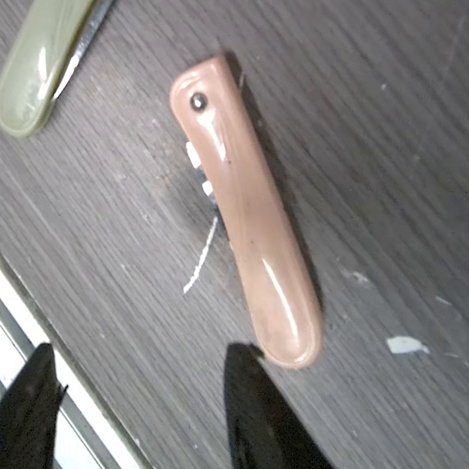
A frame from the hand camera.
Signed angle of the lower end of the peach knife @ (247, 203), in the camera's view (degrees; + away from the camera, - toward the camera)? 15
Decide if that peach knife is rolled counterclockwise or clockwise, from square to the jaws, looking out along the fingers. counterclockwise
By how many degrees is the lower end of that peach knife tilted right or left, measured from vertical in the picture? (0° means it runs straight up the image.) right by 21°
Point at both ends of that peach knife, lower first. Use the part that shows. (310, 365) and (193, 66)
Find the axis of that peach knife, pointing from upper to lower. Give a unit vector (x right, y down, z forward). x=0.36, y=0.89, z=0.28
